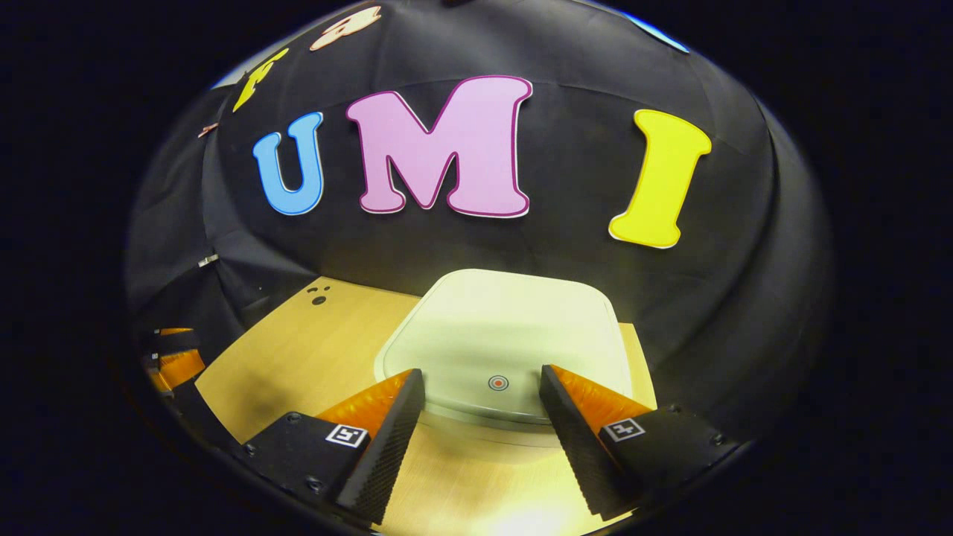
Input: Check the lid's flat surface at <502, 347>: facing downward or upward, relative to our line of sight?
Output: upward
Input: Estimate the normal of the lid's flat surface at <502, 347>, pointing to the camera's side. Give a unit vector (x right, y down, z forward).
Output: x=-0.05, y=-0.86, z=-0.51
